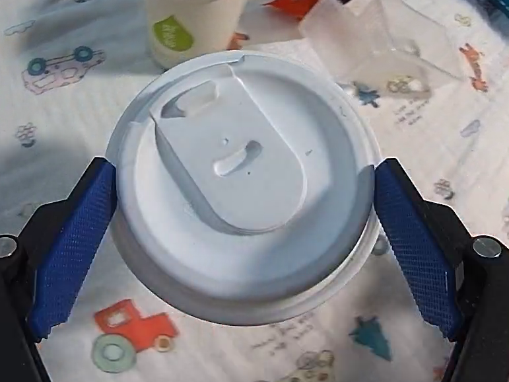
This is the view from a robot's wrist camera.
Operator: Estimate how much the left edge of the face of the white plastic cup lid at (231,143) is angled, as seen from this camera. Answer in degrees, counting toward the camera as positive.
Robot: 3
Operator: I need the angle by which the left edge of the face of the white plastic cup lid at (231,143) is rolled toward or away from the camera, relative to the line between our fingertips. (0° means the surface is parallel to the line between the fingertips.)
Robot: 4 degrees toward.
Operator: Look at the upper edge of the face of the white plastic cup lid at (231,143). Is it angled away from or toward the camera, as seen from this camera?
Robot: Away.
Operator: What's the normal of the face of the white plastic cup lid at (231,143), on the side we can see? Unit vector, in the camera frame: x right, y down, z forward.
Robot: x=0.10, y=-0.18, z=-0.98
